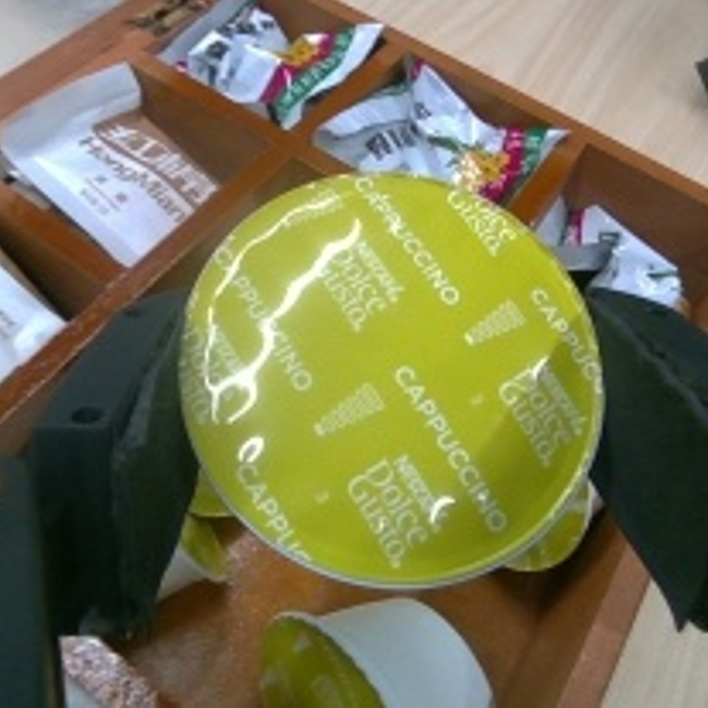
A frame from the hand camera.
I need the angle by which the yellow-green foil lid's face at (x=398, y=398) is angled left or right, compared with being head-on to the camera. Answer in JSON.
{"direction": "right", "degrees": 5}
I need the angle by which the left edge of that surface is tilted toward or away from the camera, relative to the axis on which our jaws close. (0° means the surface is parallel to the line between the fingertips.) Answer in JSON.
{"direction": "away", "degrees": 1}
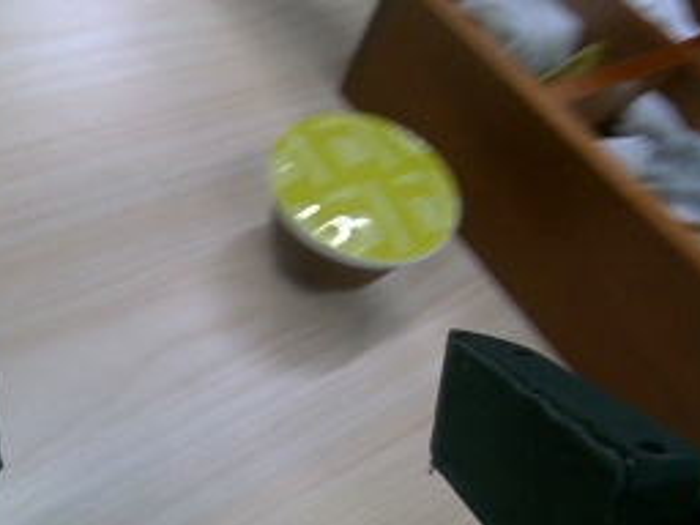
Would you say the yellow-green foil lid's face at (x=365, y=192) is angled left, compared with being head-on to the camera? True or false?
False
